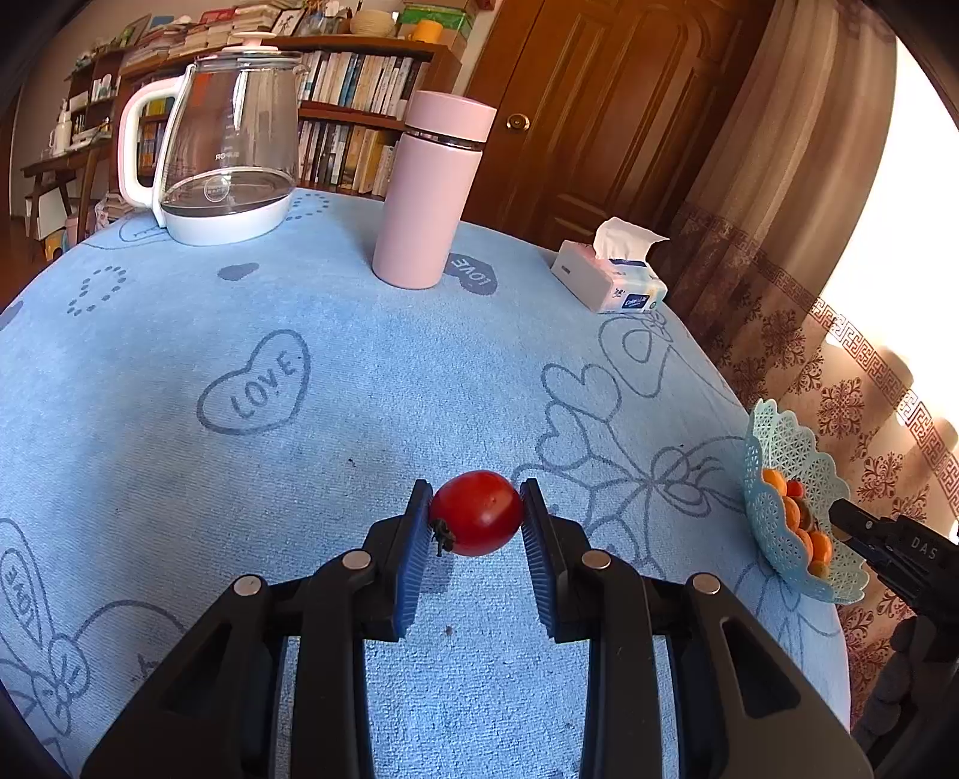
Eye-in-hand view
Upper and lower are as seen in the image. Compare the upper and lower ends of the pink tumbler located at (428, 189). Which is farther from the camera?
lower
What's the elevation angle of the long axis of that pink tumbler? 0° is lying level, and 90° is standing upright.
88°
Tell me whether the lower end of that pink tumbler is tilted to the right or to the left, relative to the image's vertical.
left
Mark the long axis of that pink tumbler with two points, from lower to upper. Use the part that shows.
(404, 289) and (456, 93)
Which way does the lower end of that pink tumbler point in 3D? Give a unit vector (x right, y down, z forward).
x=-0.29, y=0.68, z=0.68
